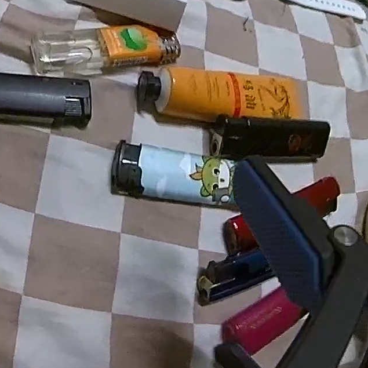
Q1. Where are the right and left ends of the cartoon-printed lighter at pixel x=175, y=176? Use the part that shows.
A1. x=239, y=185 and x=111, y=166

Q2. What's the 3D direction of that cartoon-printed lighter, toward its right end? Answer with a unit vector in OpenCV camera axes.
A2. x=0.90, y=0.14, z=0.40

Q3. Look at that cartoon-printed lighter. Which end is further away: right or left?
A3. right

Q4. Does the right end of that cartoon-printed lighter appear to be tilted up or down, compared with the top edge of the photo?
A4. down

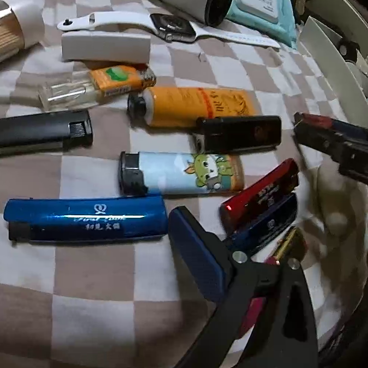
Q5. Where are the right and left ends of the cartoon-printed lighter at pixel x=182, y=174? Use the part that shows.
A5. x=244, y=175 and x=119, y=172

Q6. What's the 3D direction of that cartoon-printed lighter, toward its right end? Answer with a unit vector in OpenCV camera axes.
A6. x=0.91, y=0.03, z=0.41

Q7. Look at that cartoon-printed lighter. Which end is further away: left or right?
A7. right

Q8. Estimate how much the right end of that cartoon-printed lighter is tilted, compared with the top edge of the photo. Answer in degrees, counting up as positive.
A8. -2

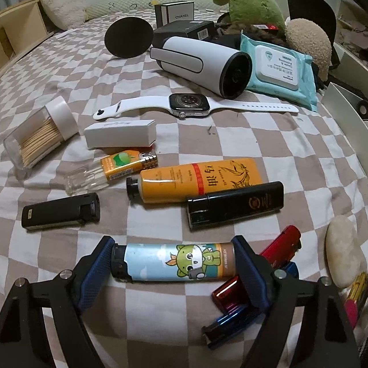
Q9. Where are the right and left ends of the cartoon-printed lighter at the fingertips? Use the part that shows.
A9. x=234, y=259 and x=110, y=262

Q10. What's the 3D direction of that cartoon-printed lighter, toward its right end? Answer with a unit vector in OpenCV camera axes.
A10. x=1.00, y=-0.02, z=0.09

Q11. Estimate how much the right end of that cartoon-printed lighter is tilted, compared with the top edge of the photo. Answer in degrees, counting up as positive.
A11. 2

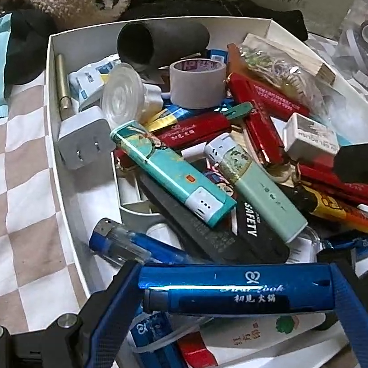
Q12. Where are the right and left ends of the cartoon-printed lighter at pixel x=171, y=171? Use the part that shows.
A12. x=225, y=217 and x=118, y=124

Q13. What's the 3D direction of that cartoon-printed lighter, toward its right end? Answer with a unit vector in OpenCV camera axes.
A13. x=0.72, y=0.62, z=-0.32

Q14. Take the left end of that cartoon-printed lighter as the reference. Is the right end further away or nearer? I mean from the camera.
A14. nearer

